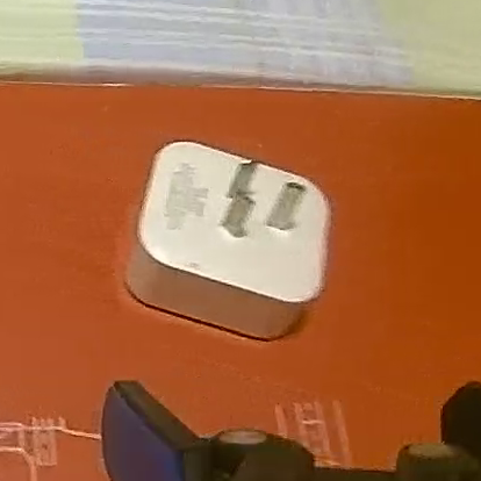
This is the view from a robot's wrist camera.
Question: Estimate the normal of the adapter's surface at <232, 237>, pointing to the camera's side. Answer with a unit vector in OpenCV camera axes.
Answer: (0.31, -0.49, -0.81)

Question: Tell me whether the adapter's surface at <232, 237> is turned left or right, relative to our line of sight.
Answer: Right.

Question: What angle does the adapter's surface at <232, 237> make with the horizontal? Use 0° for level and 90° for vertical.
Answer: 2 deg.

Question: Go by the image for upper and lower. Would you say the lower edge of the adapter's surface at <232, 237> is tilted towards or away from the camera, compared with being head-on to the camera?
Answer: Towards.

